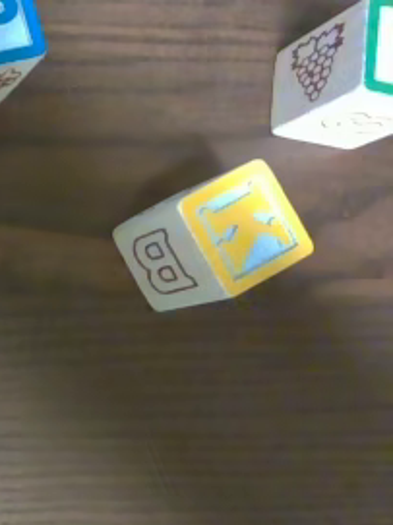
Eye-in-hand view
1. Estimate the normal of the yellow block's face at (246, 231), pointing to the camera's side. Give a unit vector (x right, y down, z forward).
[0.61, -0.20, -0.77]
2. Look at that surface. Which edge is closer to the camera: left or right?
Left.
